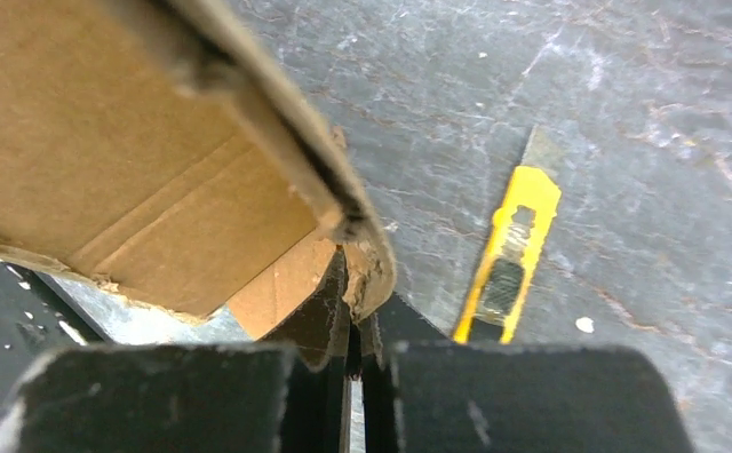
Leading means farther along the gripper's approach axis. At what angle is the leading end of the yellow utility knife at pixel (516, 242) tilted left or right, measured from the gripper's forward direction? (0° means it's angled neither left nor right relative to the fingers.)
right by 25 degrees
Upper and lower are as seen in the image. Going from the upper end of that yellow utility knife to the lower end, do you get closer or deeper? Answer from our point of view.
closer
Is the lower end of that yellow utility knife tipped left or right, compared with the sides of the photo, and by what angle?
left by 18 degrees
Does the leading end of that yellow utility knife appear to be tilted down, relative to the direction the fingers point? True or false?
false
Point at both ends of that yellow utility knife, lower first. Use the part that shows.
(479, 351) and (552, 131)
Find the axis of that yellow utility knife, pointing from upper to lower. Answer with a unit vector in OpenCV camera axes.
[-0.38, 0.91, -0.17]
